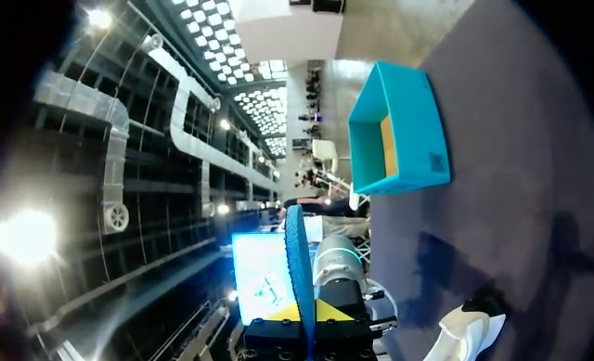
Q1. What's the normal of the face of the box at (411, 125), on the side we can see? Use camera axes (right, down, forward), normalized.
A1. [-0.03, -0.17, -0.99]

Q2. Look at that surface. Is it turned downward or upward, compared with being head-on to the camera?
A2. Up

